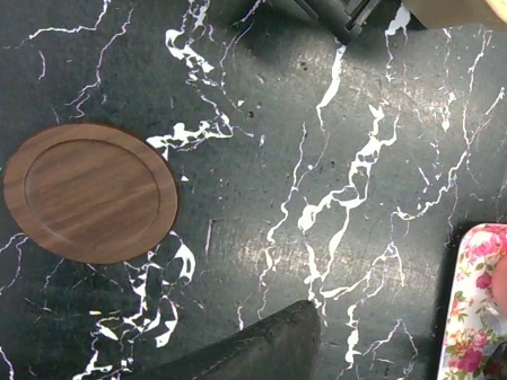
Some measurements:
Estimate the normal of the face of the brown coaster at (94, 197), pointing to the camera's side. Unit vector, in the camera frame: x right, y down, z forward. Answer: (0.04, 0.16, -0.99)
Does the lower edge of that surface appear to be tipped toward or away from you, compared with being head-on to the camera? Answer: Away
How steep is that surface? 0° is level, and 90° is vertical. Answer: 0°
